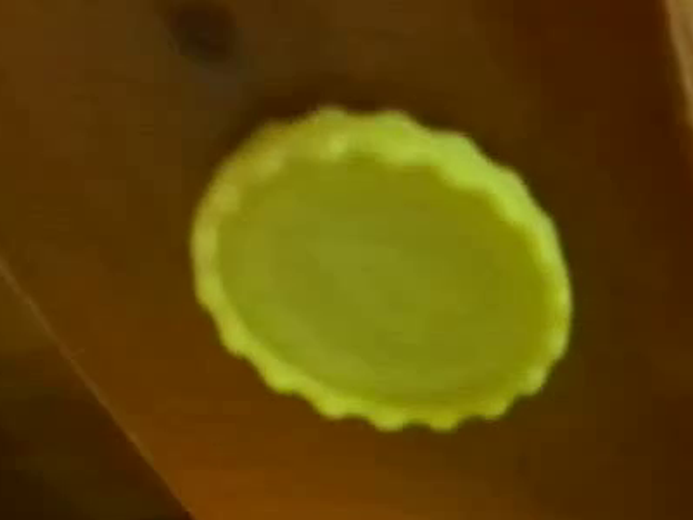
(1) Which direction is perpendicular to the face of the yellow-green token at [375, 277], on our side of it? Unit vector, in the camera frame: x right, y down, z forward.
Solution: (-0.13, 0.57, -0.81)
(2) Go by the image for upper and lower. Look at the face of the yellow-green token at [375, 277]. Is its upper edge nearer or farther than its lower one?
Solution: nearer
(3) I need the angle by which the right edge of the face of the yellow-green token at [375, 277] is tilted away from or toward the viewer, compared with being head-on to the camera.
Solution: 8 degrees toward
